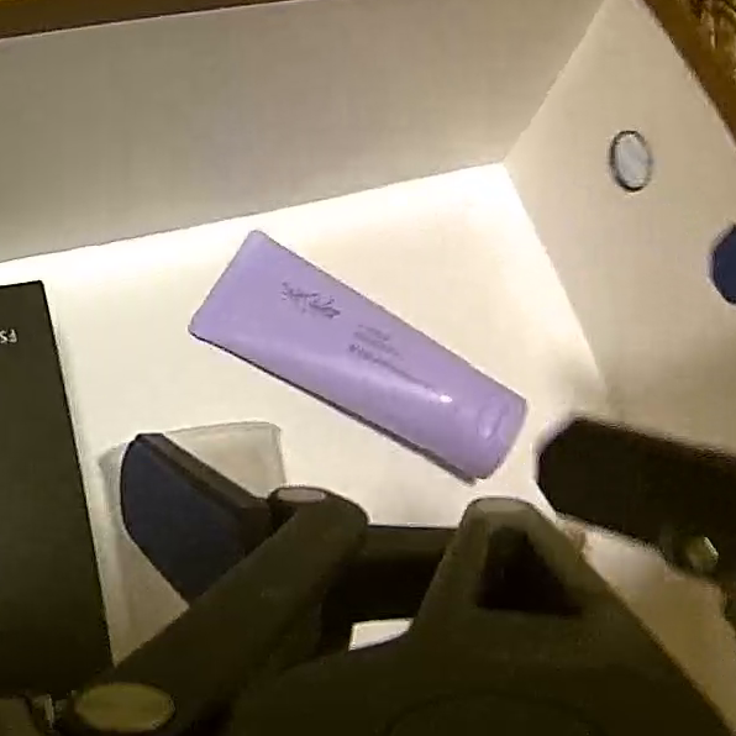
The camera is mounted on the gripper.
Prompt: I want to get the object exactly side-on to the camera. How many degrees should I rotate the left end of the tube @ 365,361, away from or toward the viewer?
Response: turn it toward the viewer by 6 deg

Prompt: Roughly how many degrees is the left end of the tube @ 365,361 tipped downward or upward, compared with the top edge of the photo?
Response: up by 32 deg

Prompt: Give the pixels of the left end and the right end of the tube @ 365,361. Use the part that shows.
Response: 218,272 and 508,453

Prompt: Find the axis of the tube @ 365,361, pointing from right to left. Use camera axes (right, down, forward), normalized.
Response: (-0.85, -0.51, 0.09)

